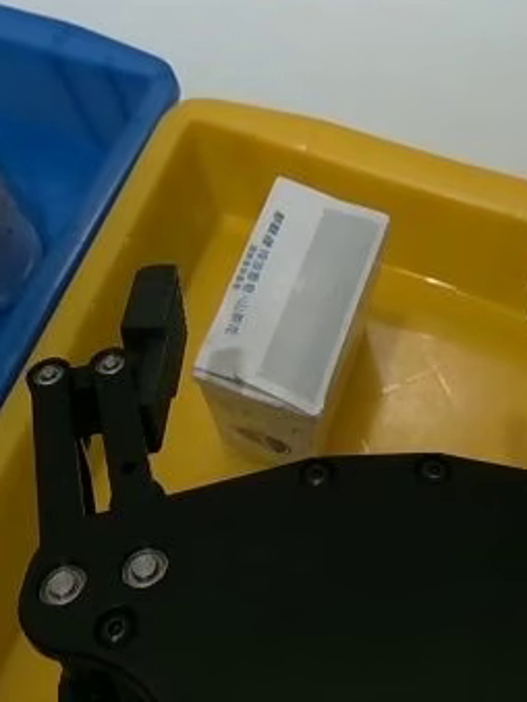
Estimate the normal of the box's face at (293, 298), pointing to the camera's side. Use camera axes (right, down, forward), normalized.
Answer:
(-0.06, -0.26, -0.96)
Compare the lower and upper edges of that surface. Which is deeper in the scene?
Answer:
the upper edge
